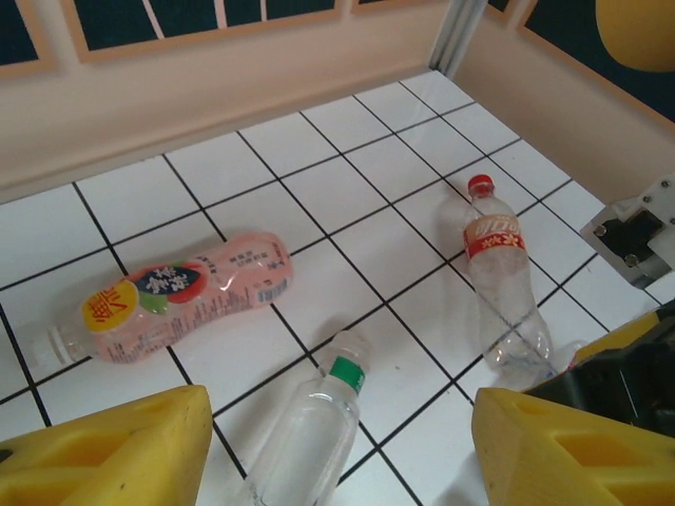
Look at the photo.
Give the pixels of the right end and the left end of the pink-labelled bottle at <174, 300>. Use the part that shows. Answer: <287, 252> and <35, 361>
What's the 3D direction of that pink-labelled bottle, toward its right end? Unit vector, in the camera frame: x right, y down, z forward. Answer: x=0.80, y=-0.37, z=0.48
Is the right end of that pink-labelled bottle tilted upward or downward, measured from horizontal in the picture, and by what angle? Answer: Up by 23 deg.
